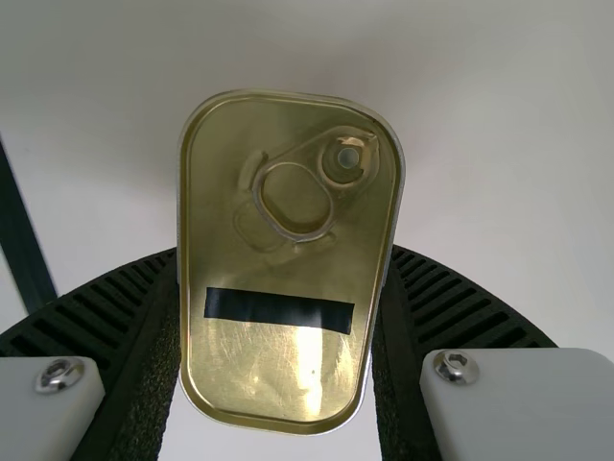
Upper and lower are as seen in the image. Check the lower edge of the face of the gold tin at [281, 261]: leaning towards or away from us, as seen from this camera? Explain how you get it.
Normal (right, down, forward): (-0.03, 0.18, -0.98)
Result: away
